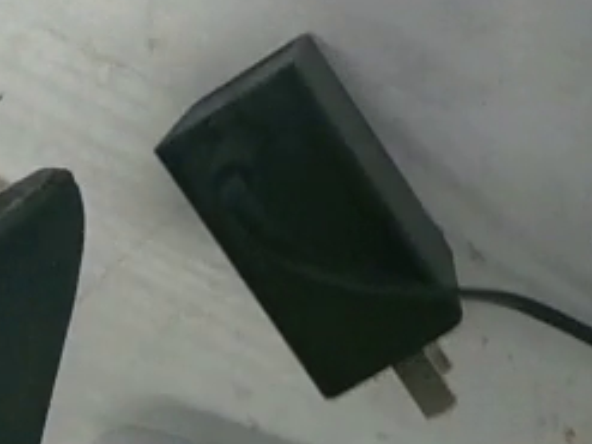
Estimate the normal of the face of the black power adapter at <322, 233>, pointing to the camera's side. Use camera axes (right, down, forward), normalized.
(-0.09, 0.33, -0.94)
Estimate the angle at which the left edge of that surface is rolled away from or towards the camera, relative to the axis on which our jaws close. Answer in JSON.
{"direction": "away", "degrees": 2}
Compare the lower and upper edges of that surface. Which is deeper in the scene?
Lower.
